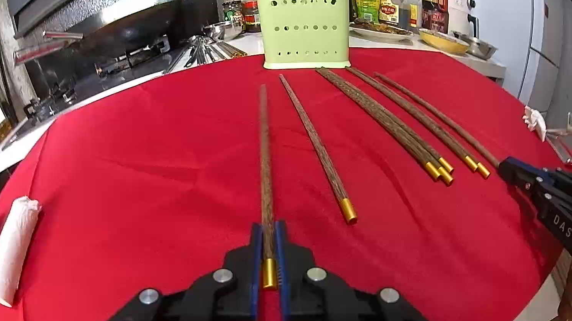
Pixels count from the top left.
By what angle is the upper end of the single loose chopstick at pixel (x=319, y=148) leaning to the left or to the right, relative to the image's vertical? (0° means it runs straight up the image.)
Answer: 26° to the left
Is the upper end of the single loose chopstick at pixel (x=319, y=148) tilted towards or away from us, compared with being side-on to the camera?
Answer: away from us
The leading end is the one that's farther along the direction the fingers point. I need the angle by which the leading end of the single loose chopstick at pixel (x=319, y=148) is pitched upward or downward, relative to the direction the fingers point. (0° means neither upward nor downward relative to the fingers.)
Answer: 27° upward
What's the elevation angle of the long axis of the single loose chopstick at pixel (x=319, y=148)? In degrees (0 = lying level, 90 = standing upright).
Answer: 1°
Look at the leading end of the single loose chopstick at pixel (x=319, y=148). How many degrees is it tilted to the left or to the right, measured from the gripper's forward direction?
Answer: 7° to the left
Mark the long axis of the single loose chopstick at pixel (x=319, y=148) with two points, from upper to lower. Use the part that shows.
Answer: (x=280, y=74) and (x=353, y=224)
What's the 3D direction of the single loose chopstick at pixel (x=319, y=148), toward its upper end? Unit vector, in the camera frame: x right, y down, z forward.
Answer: (-0.18, -0.63, 0.76)
